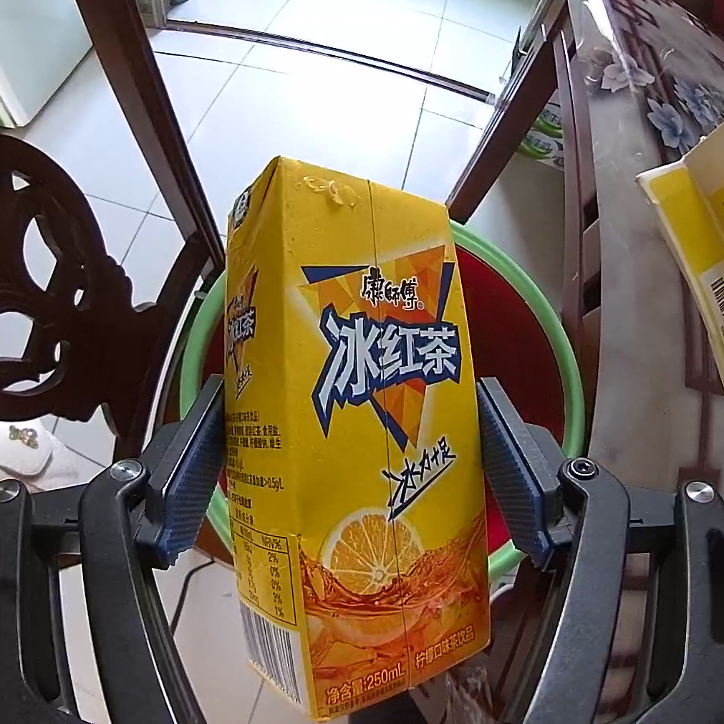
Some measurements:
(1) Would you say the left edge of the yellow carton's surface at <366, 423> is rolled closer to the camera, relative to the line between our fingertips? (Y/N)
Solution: Y
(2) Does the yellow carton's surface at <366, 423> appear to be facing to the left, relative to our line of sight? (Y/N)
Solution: N
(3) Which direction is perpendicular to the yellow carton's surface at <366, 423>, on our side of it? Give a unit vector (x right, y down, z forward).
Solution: [0.54, -0.15, -0.83]
